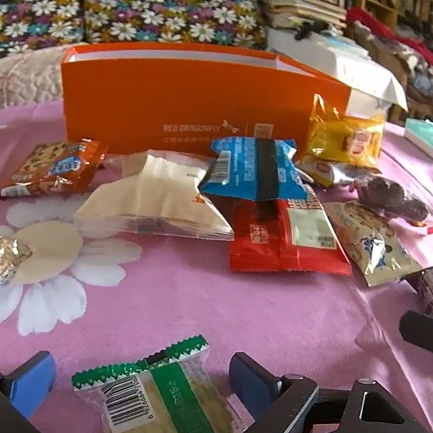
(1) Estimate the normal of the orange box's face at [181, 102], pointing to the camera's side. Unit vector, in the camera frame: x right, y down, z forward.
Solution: (0.29, 0.58, -0.76)
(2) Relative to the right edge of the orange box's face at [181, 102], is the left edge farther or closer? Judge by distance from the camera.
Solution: closer
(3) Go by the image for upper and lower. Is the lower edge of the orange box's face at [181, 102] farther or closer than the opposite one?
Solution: farther
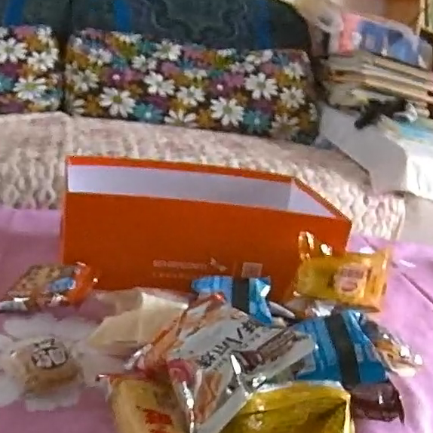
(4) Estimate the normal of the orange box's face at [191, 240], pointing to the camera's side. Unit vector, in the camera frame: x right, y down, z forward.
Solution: (0.23, 0.30, -0.93)
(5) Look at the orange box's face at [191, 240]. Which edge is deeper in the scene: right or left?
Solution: right
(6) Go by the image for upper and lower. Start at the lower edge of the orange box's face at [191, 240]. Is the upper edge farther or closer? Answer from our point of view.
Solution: closer
